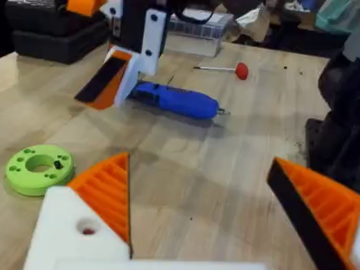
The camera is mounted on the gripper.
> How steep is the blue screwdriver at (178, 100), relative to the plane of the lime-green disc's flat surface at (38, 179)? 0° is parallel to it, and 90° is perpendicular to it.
0°
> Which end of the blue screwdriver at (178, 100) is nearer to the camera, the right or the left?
the right end
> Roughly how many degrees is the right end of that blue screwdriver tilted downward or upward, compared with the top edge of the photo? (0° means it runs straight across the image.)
15° downward
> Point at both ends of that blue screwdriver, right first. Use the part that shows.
(226, 113) and (131, 88)
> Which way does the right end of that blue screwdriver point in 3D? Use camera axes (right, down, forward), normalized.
(0.93, 0.30, -0.23)
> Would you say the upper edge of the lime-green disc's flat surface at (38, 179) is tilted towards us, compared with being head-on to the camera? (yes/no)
no
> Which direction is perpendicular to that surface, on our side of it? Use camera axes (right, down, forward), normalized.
(0.12, -0.82, -0.56)
